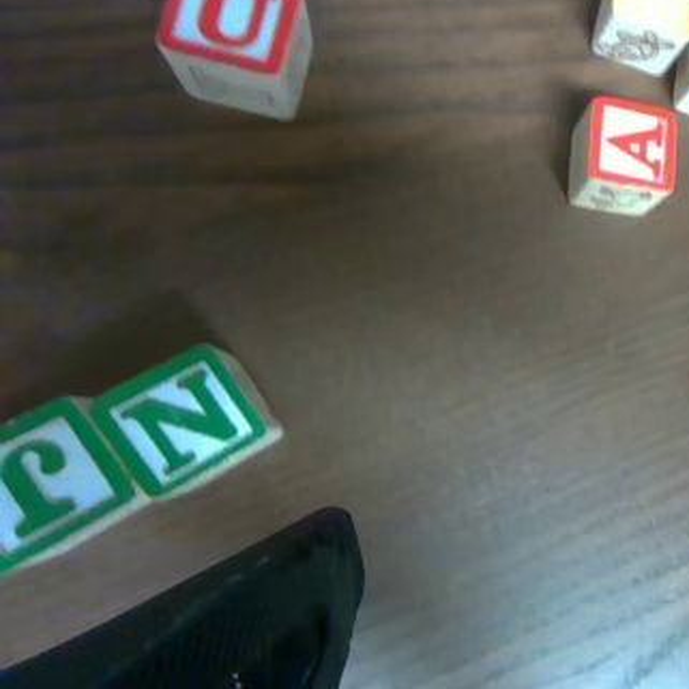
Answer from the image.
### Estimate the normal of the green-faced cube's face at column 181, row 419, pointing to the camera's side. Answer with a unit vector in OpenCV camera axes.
x=-0.07, y=-0.11, z=-0.99

